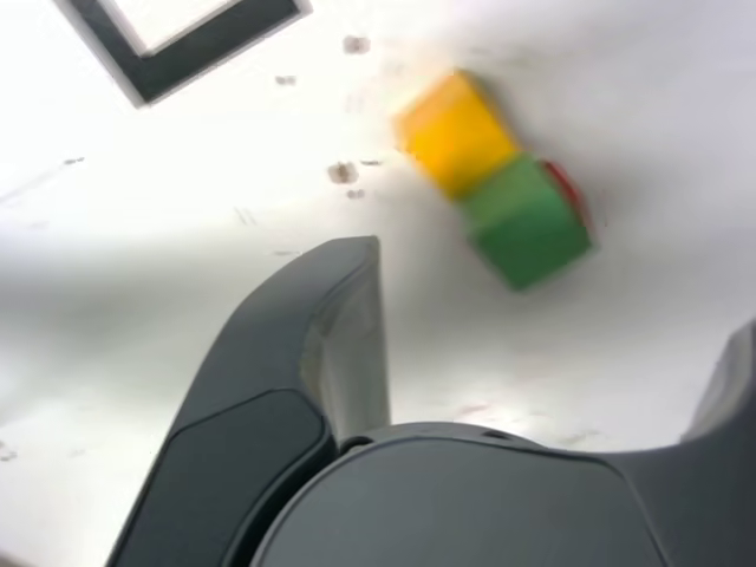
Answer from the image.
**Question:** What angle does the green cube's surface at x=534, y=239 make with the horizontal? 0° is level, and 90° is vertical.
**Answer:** 3°.

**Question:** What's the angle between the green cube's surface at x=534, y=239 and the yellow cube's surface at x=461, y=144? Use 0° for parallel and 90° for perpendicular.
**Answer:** 3°.

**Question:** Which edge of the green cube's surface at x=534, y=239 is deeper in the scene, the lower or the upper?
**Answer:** Lower.

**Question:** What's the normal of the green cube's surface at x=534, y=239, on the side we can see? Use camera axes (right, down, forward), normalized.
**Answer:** x=0.00, y=0.54, z=-0.84

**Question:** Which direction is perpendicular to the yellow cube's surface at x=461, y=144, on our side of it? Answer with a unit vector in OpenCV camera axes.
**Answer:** x=0.04, y=0.56, z=-0.83

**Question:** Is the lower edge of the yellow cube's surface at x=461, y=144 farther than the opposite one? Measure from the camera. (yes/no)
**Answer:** Yes.

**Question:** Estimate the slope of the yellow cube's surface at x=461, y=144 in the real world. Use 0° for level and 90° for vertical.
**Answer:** 2°.

